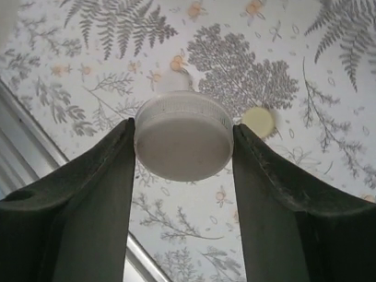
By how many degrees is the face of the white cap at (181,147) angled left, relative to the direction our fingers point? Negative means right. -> -1
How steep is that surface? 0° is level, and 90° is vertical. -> 45°
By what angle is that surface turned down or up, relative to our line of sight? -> down by 44°
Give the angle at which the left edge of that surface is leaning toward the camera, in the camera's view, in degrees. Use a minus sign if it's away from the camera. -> 0
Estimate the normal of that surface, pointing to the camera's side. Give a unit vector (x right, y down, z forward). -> (0.02, 0.68, -0.73)
